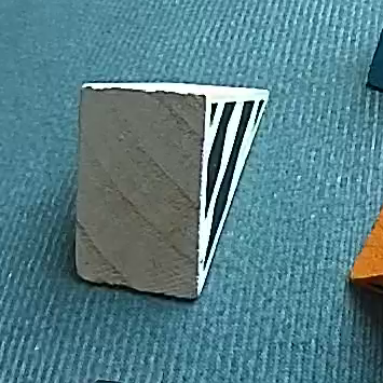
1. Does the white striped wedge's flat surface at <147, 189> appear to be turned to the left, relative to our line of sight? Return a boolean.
true
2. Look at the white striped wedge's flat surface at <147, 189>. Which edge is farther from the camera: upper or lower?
the lower edge
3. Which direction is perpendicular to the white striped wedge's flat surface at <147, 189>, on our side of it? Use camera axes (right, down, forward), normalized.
[-0.39, 0.14, -0.91]
